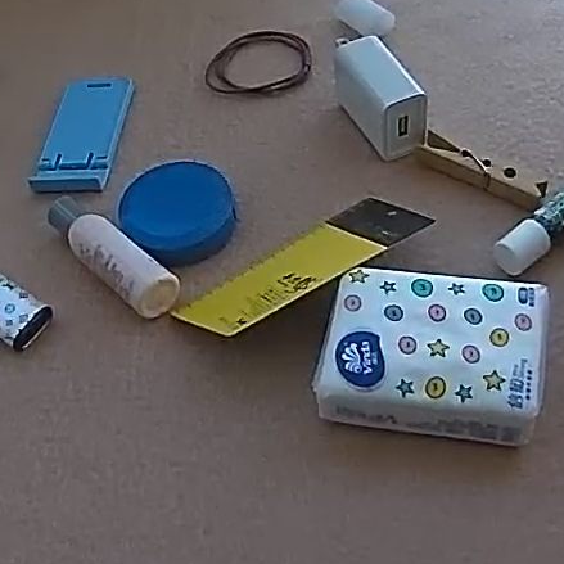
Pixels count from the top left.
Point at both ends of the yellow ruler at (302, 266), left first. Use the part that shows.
(183, 332) and (421, 199)
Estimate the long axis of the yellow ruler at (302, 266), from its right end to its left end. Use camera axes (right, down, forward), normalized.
[-0.84, 0.47, -0.27]
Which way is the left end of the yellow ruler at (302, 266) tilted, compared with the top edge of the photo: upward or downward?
down
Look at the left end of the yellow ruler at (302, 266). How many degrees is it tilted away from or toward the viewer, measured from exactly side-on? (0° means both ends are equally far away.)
toward by 18 degrees
